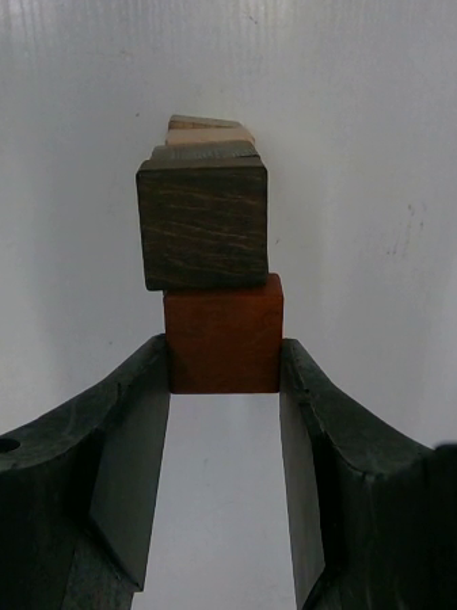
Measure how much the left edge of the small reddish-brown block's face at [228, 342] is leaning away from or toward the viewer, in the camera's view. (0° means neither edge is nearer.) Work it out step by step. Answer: Normal (right, down, forward): x=-0.01, y=0.42, z=-0.91
Result: Away by 1°
